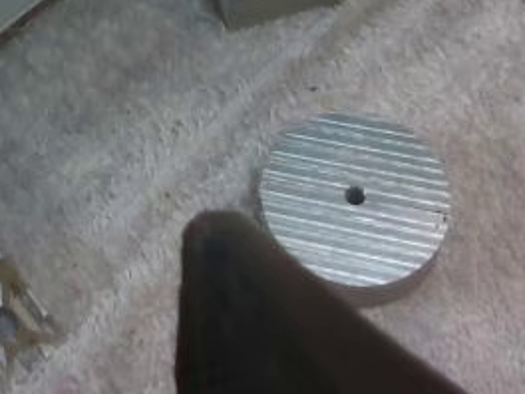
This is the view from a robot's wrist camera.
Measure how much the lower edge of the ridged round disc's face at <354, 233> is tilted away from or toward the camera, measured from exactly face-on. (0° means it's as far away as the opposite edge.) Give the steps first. Normal (right, down, forward): [-0.05, -0.27, -0.96]
Result: toward the camera by 14 deg
